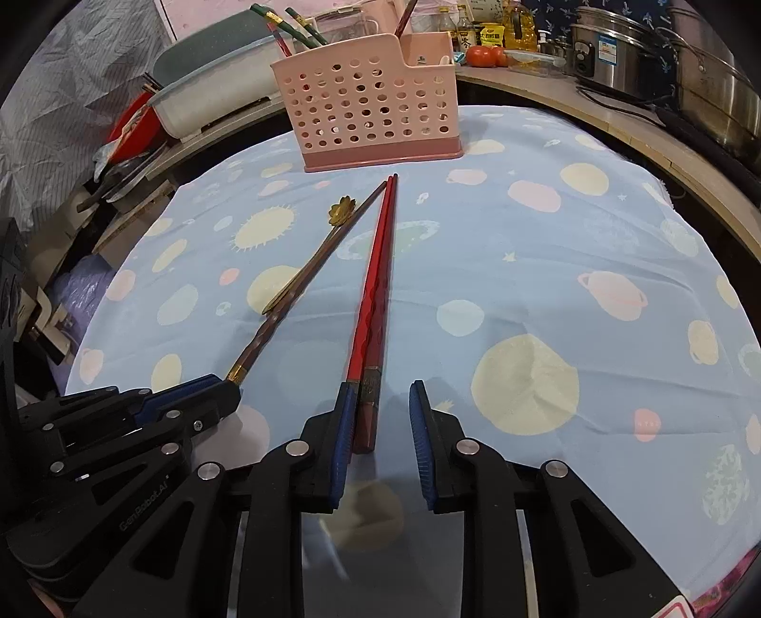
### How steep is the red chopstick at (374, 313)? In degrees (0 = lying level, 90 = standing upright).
1 degree.

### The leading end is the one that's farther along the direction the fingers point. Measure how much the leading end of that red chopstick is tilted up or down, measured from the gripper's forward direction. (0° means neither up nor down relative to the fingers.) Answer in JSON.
{"direction": "up", "degrees": 39}

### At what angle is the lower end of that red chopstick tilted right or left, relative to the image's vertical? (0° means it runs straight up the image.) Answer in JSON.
{"direction": "left", "degrees": 7}

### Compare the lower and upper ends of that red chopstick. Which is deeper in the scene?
The upper end.

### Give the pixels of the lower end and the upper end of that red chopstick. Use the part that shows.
(358, 453) and (391, 174)

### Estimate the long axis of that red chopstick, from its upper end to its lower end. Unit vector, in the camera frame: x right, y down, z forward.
x=-0.08, y=0.78, z=-0.62

